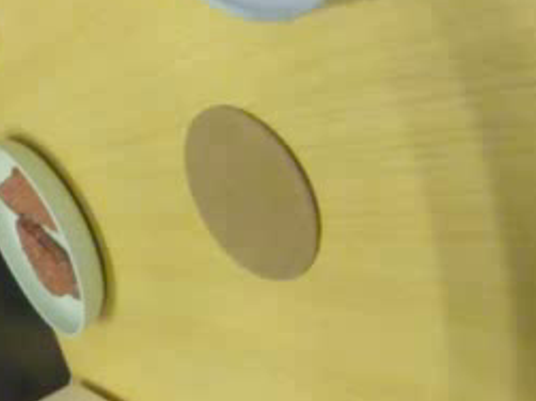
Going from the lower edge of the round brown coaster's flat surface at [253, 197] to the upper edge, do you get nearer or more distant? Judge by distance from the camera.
nearer
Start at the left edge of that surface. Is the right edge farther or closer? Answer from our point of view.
closer
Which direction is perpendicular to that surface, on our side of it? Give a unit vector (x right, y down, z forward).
(-0.71, 0.34, -0.62)
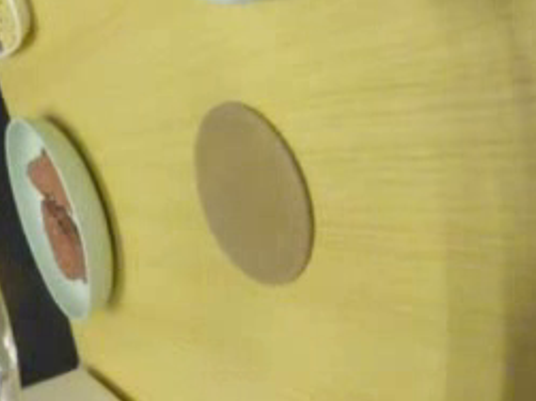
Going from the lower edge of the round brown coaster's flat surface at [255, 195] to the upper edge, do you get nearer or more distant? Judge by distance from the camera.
nearer
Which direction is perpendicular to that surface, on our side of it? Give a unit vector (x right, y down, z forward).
(-0.79, 0.23, -0.57)
